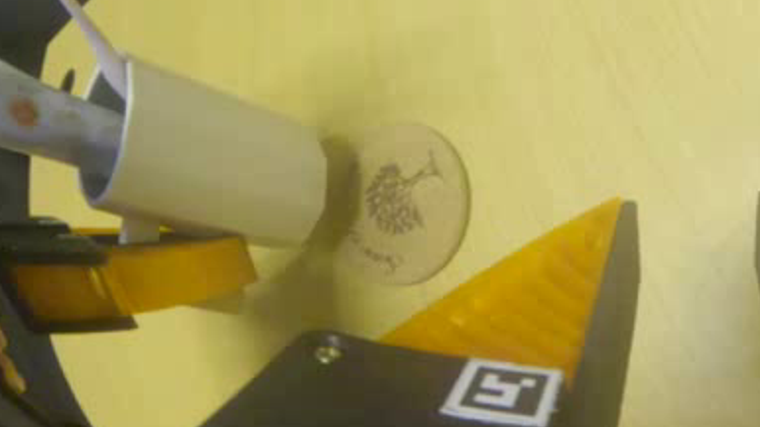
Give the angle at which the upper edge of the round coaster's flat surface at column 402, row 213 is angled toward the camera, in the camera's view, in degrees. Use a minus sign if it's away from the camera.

-13

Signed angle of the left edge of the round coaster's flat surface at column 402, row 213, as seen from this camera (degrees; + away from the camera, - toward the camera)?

44

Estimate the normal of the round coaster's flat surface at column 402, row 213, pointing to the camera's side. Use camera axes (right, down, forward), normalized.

(-0.70, -0.17, -0.69)

